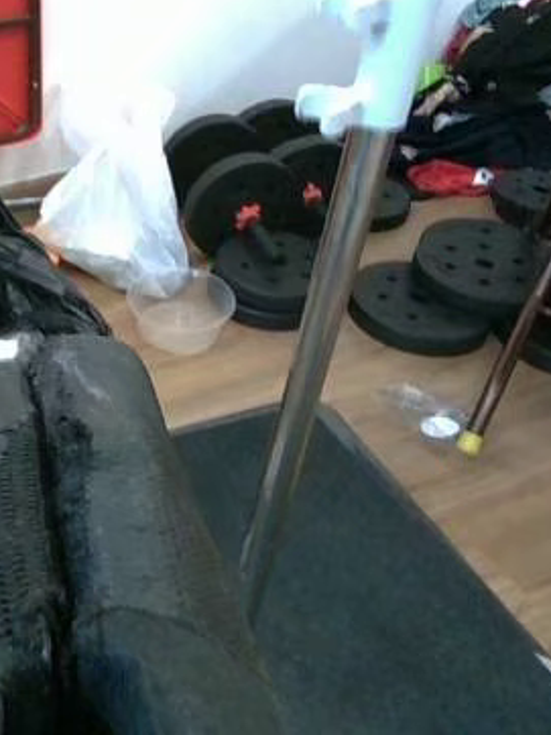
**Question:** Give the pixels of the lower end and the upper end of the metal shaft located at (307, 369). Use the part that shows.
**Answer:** (244, 615) and (369, 130)

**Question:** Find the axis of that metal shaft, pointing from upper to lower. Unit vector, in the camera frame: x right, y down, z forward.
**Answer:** (-0.19, 0.78, 0.59)

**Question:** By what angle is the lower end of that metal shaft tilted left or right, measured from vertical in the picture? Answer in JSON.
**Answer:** {"direction": "left", "degrees": 14}

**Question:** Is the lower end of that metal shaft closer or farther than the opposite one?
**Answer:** Farther

